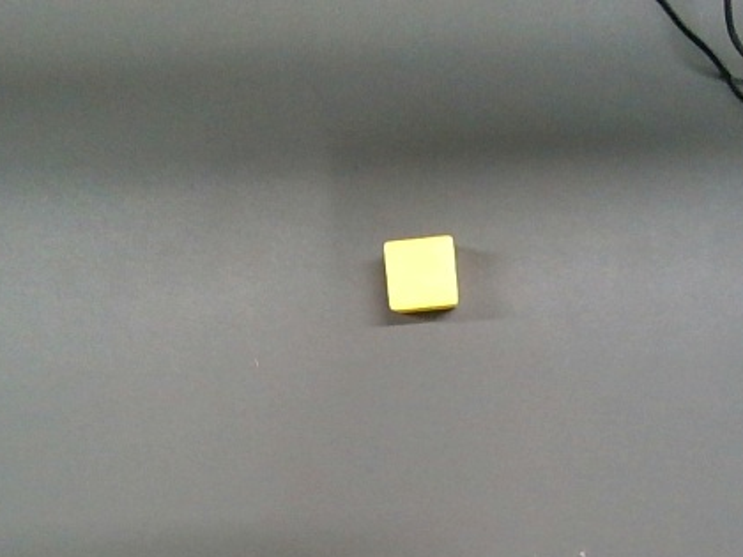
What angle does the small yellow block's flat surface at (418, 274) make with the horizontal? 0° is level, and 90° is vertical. 3 deg
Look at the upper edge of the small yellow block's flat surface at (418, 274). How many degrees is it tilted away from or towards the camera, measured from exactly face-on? 6 deg away from the camera
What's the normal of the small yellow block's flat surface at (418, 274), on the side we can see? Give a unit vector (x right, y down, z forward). [-0.07, -0.10, -0.99]
